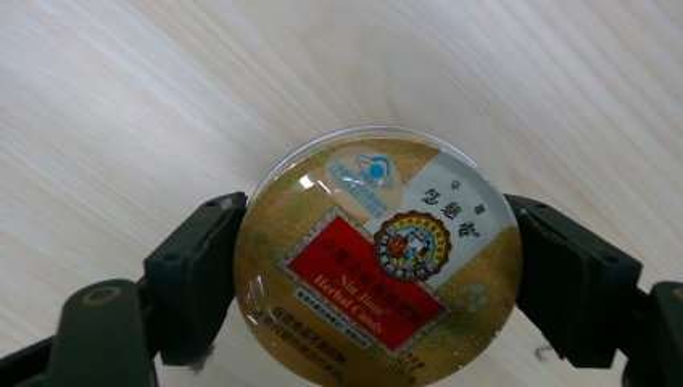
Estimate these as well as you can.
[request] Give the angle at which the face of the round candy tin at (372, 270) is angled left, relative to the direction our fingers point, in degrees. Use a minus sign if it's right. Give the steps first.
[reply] Normal (right, down, forward): x=0.01, y=0.27, z=-0.96
Fingers: x=-0.01, y=-0.31, z=0.95
Result: 0
